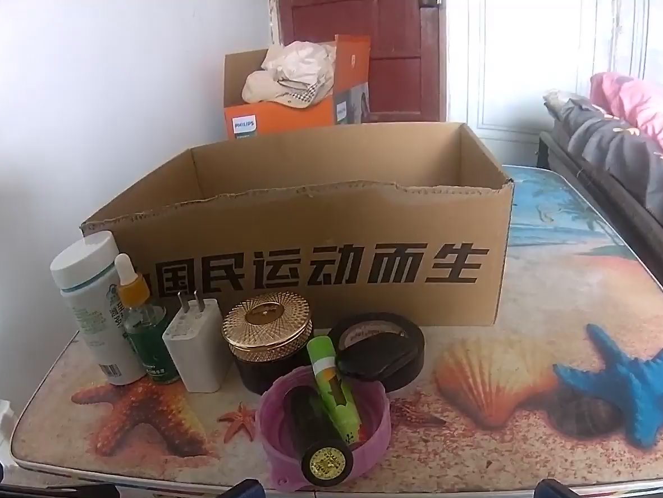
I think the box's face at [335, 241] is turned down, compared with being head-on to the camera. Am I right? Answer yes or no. Yes.
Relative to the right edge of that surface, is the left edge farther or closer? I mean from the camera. Farther.
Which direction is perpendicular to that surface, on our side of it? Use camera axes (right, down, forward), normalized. x=-0.13, y=0.49, z=-0.86
